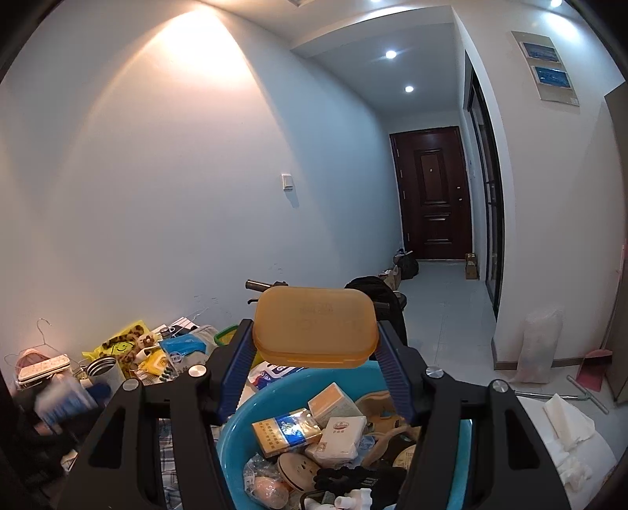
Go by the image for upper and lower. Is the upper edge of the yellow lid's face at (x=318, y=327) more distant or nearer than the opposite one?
More distant.
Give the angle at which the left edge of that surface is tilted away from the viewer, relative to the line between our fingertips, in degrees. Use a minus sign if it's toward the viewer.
3
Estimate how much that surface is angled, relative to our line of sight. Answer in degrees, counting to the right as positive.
-1
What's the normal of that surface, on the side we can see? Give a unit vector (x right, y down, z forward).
x=-0.04, y=-0.60, z=-0.80
